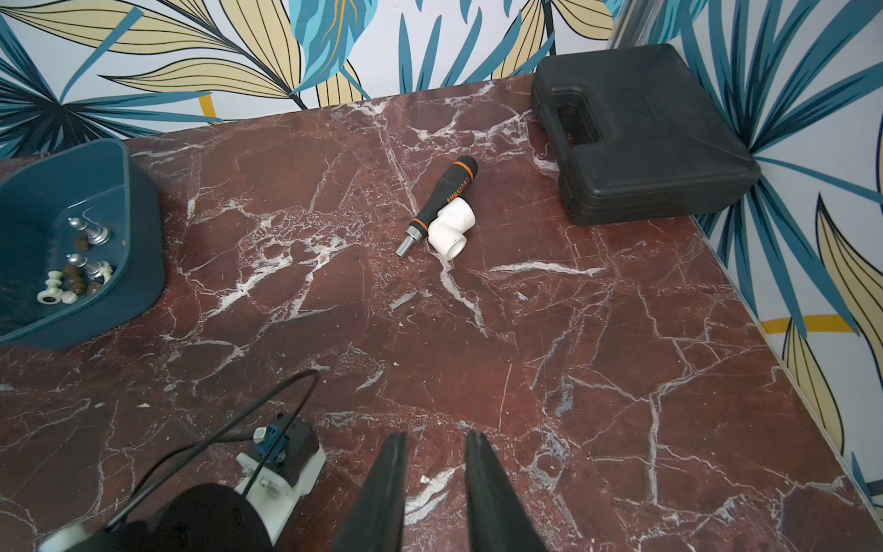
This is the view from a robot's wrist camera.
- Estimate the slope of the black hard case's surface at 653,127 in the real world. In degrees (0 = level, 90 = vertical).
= 0°
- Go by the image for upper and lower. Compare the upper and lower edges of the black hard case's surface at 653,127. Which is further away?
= upper
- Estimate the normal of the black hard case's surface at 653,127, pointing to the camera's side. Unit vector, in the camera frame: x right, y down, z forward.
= (-0.04, -0.44, -0.90)
